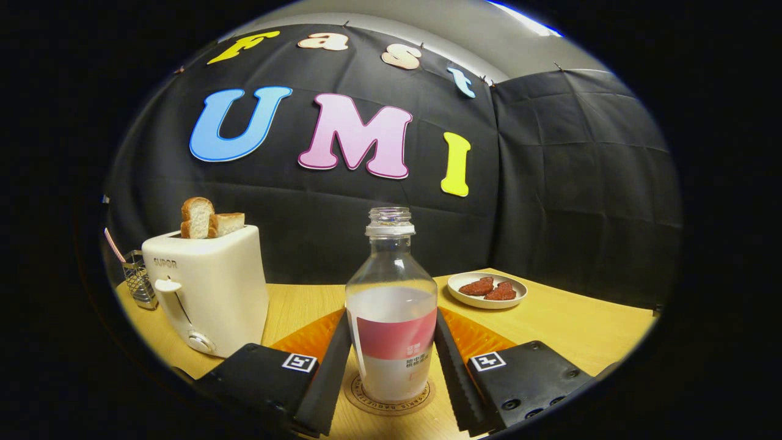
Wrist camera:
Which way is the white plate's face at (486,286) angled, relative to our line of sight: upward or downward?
Up

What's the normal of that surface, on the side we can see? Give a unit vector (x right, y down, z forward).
(0.04, -1.00, -0.07)

